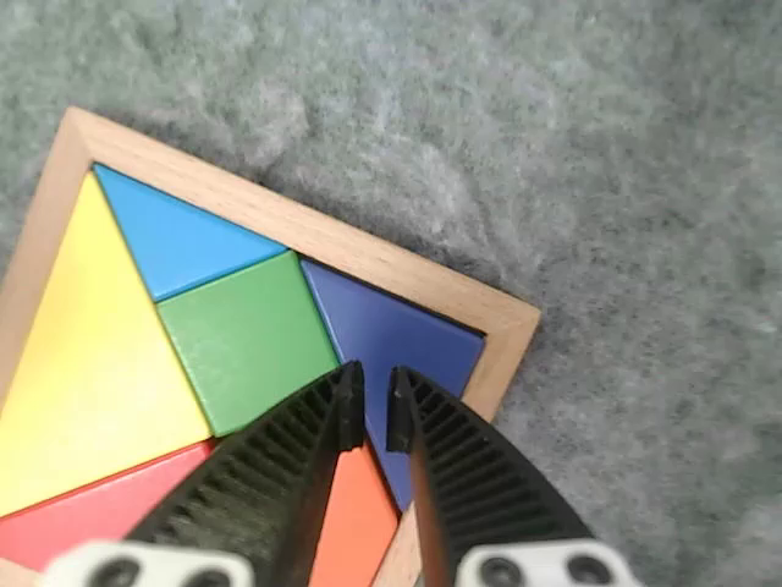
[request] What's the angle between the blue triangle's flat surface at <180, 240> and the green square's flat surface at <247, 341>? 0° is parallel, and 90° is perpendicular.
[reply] 1 degree
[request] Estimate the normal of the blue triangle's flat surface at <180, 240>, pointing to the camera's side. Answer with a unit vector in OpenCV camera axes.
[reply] (0.01, 0.10, -1.00)
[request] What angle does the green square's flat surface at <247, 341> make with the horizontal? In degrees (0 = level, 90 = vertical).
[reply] 2 degrees
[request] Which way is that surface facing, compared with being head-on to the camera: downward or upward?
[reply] Downward
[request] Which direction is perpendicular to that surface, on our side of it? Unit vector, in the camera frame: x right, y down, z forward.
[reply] (-0.01, 0.11, -0.99)
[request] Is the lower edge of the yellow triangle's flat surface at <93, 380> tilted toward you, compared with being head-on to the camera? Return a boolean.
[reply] False
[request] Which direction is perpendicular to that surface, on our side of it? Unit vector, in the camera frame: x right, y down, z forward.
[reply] (-0.04, 0.12, -0.99)
